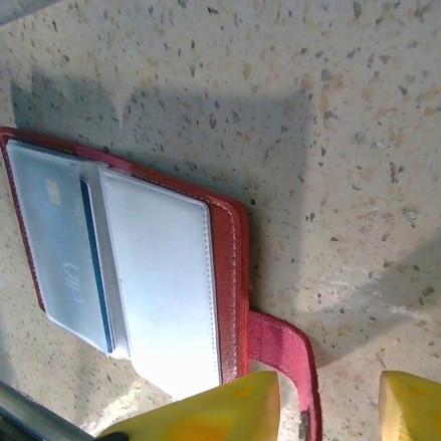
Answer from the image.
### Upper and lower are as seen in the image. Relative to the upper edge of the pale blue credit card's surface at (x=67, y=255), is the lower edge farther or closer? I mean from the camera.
farther

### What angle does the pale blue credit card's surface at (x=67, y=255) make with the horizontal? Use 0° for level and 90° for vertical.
1 degree

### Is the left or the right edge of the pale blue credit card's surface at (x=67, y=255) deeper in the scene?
left

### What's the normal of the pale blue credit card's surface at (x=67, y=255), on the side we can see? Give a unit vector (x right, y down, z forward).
(-0.70, 0.28, -0.65)

